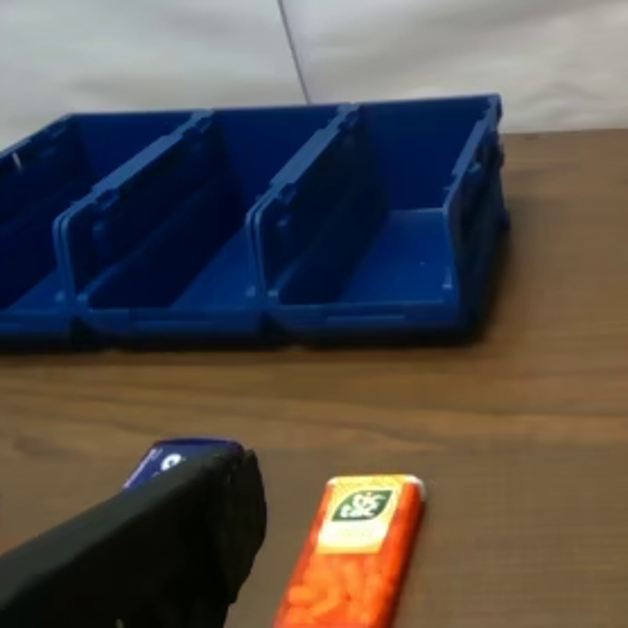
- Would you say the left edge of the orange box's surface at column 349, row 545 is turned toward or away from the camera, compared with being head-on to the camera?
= Away from the camera
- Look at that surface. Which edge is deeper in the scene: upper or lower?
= The upper edge
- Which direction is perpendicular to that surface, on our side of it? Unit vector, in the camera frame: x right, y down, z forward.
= (-0.30, -0.78, -0.55)
